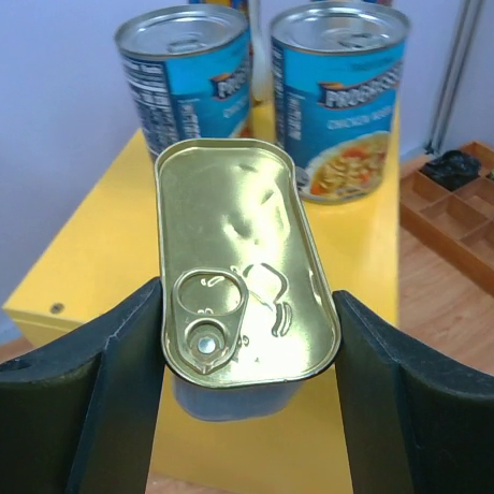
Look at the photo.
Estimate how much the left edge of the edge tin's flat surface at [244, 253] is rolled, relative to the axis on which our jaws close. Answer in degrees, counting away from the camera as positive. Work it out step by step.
Normal (right, down, forward): x=0.05, y=-0.60, z=-0.80
Line between the fingertips: x=1.00, y=0.02, z=-0.03
Result: -3
